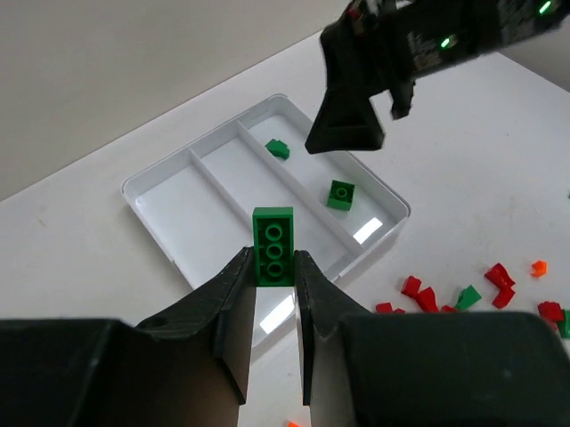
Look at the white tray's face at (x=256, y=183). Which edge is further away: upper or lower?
Upper.
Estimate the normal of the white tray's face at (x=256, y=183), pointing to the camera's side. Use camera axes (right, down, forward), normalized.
(0.03, -0.47, -0.88)
